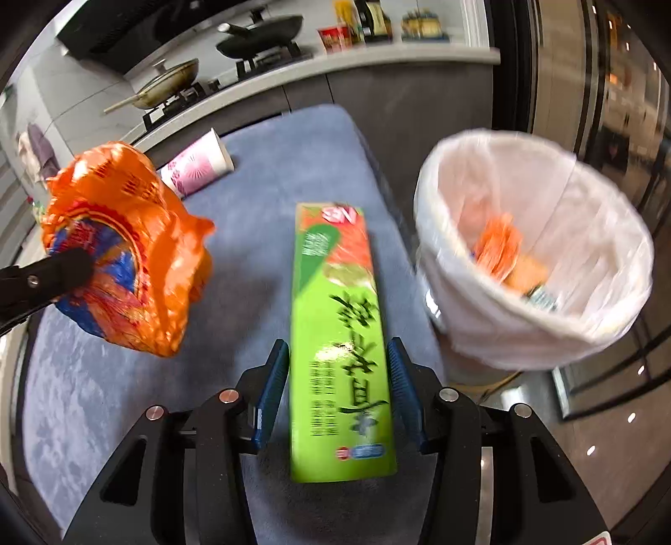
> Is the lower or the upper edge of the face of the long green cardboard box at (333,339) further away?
the upper edge
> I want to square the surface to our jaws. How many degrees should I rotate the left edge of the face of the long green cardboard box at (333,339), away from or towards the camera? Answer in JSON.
{"turn": "away", "degrees": 1}
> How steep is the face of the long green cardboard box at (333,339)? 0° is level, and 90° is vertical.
13 degrees
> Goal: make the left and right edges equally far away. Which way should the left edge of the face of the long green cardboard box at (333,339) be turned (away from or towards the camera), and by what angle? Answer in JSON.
{"turn": "away", "degrees": 1}
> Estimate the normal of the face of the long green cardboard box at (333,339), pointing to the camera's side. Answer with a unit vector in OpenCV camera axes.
(0.02, -0.62, -0.78)
